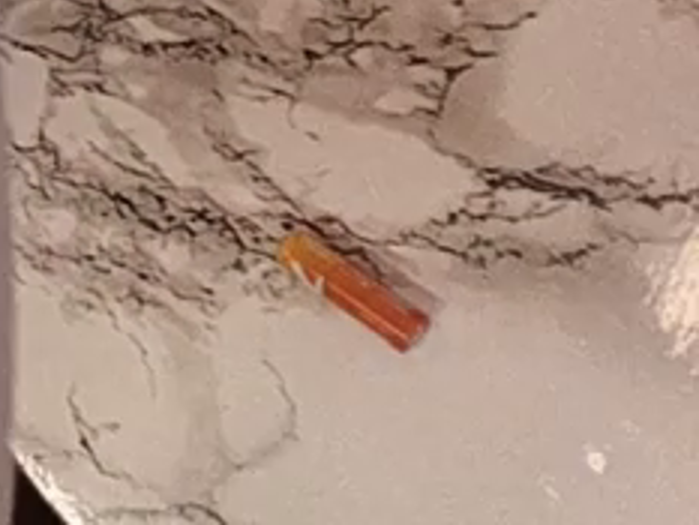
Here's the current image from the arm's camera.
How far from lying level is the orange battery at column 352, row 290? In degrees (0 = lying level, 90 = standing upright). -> 4 degrees
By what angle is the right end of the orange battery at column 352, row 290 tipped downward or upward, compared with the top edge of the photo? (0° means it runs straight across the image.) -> Down by 35 degrees
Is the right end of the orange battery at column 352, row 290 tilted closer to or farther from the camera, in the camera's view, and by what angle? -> Closer by 16 degrees
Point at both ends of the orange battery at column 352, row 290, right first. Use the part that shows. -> column 421, row 337 and column 284, row 242
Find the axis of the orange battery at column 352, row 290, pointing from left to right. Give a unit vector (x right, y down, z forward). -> (0.79, 0.54, -0.29)
